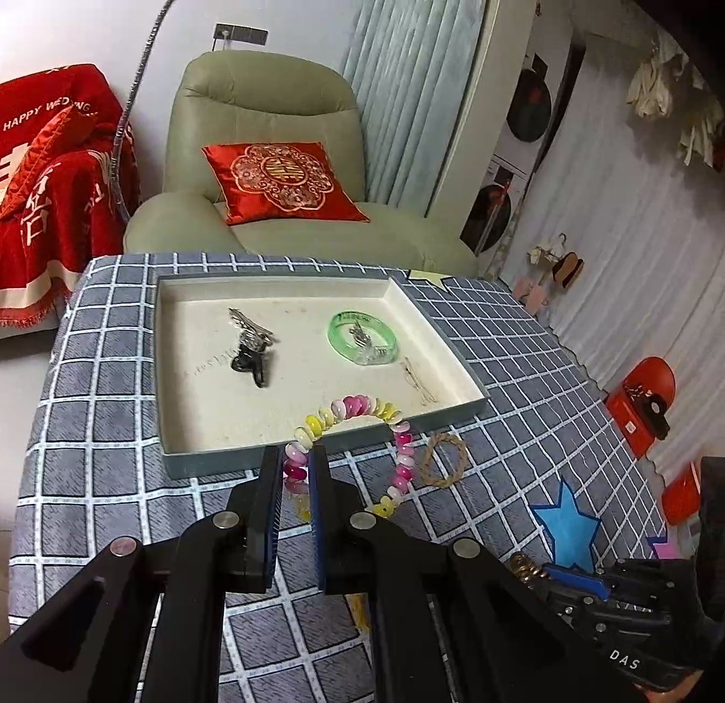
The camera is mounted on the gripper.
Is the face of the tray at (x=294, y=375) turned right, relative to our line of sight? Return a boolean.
True
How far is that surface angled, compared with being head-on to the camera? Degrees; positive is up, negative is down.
44
